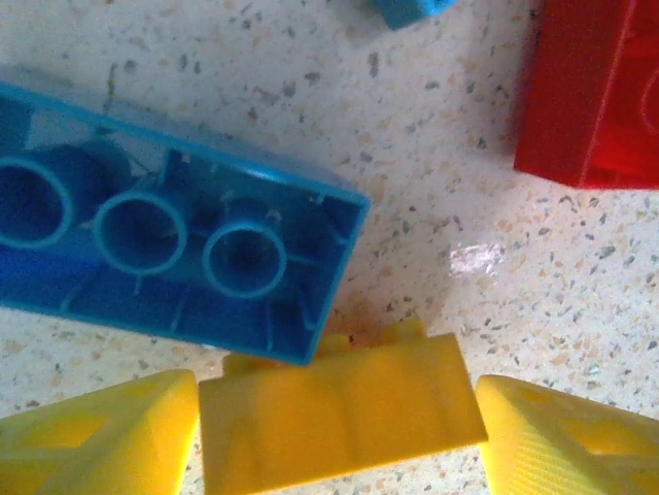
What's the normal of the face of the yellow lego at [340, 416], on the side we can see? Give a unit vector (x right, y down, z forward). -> [0.02, -0.41, -0.91]
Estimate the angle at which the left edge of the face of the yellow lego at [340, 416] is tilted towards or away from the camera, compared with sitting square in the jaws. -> towards by 2°
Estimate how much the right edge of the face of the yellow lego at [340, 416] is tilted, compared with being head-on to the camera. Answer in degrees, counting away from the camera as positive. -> 3
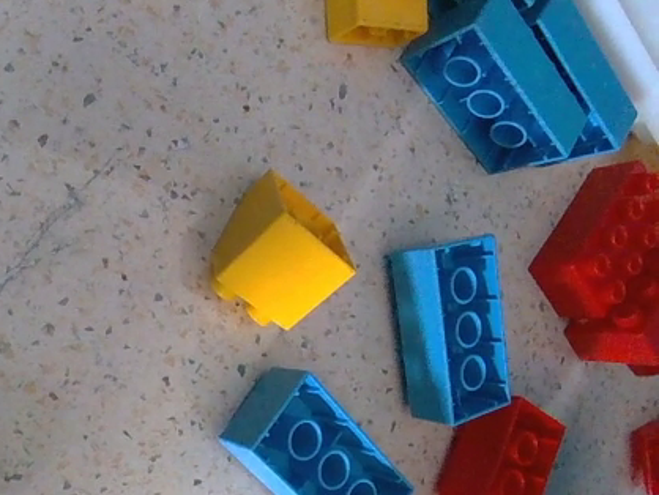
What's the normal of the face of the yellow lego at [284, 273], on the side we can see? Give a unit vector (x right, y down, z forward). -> [0.18, 0.48, -0.86]
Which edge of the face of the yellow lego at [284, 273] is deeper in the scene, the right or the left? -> right
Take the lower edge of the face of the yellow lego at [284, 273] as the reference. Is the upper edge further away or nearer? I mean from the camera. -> nearer
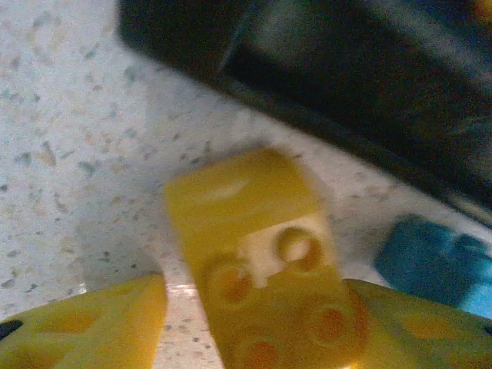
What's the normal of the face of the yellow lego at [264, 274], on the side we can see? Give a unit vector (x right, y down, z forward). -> [0.09, 0.09, -0.99]
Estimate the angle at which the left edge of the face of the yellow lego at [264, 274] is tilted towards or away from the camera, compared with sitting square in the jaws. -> towards by 6°
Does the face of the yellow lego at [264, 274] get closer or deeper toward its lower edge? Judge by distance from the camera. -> deeper
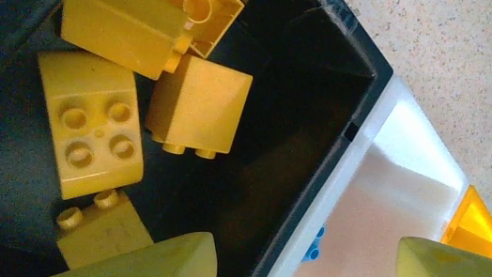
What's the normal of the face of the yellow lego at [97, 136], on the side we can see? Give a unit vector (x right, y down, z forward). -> [0.45, 0.25, -0.86]
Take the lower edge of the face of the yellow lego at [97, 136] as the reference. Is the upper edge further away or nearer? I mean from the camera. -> nearer
